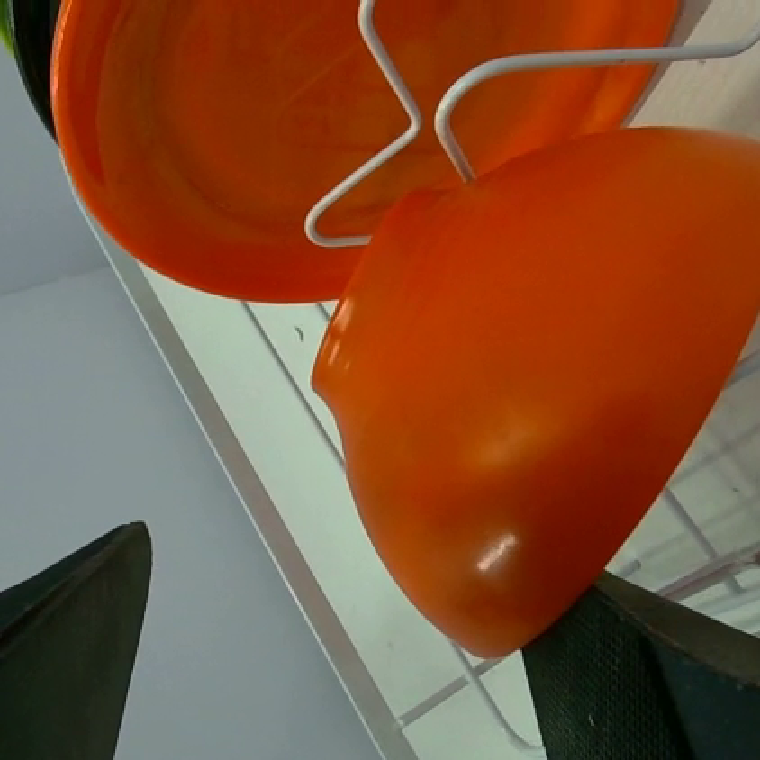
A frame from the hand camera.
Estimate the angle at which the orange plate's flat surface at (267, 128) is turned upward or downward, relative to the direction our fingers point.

13 degrees downward.

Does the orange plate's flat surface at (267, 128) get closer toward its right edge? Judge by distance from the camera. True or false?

False.

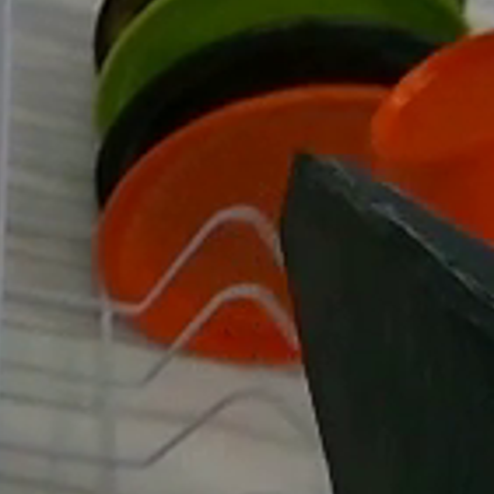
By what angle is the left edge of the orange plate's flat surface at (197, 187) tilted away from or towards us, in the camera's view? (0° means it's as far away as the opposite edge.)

8 degrees towards us.

